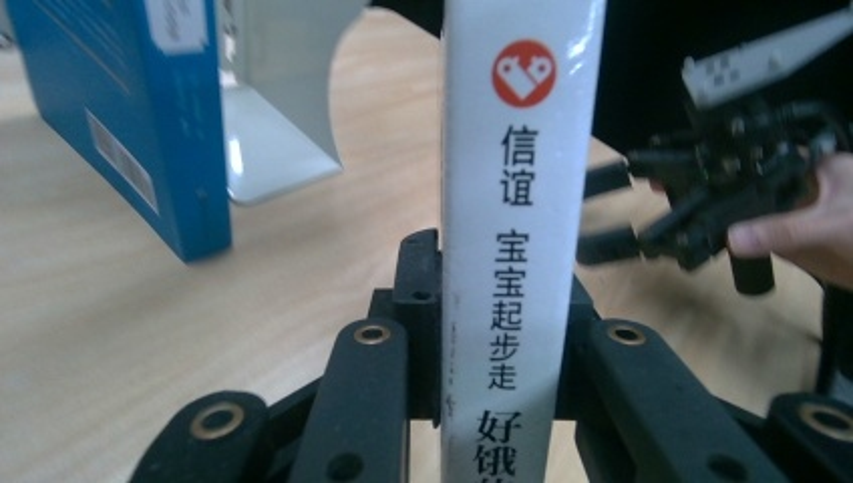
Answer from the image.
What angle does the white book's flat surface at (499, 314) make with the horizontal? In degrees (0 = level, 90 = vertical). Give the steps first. Normal (right, down, forward): [-0.05, 0.30, -0.95]
Up: [0.26, -0.67, -0.69]
Result: 64°
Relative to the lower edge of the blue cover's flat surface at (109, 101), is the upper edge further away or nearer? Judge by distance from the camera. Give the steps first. Normal (right, down, forward): [-0.62, 0.42, -0.67]
Result: nearer
